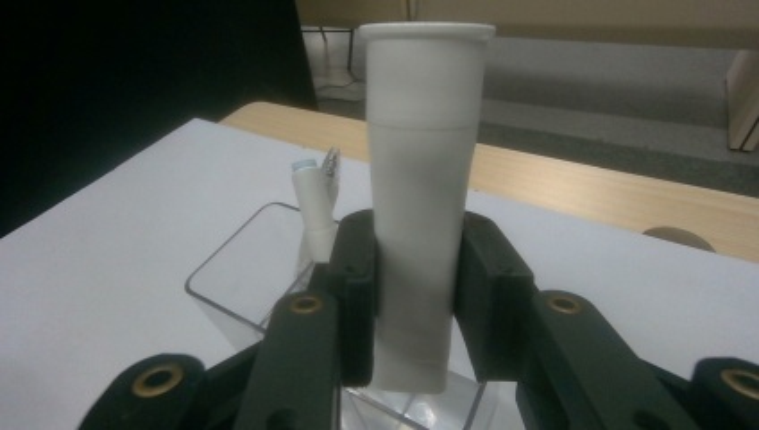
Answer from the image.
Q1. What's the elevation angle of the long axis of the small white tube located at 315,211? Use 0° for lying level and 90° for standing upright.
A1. 69°

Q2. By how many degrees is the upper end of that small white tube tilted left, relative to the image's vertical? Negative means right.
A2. 11

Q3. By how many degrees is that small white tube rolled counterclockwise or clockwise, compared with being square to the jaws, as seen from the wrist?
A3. counterclockwise by 7°

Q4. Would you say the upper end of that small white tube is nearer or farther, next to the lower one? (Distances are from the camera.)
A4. nearer

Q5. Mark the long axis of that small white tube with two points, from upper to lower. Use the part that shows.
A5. 305,160 and 325,262

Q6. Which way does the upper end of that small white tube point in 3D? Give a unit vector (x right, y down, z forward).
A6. [-0.12, -0.92, -0.37]

